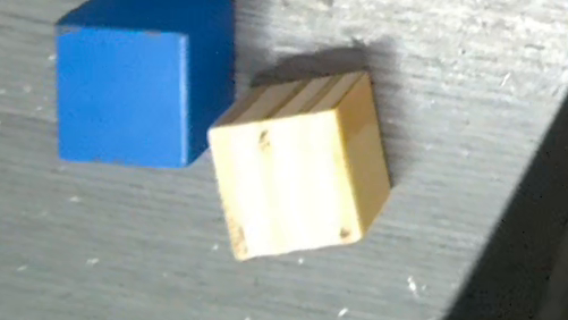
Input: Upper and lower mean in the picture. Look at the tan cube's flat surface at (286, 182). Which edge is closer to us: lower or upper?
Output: upper
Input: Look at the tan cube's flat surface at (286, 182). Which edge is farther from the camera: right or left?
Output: left
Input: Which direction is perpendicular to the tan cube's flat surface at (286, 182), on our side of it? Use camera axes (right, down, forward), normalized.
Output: (-0.44, 0.57, -0.70)
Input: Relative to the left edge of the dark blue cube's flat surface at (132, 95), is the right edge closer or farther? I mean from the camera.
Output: closer
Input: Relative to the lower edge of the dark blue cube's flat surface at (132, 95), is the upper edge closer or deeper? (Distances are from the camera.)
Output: closer
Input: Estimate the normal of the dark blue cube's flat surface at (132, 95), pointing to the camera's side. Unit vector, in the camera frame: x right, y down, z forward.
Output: (-0.45, 0.54, -0.71)
